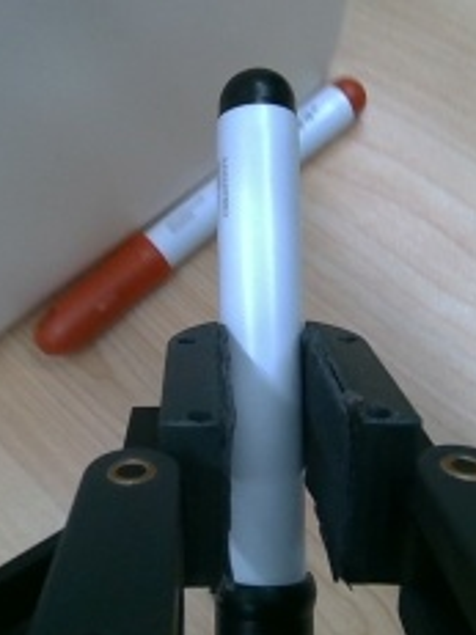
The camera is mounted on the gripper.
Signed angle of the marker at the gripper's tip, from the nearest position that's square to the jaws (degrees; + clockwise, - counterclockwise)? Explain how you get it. Ends: upper [257, 69]; lower [269, 584]
Axis, lower to upper (right, down, forward): x=-0.02, y=-0.99, z=0.13
Fingers: x=-0.05, y=-0.27, z=0.96
Result: -1
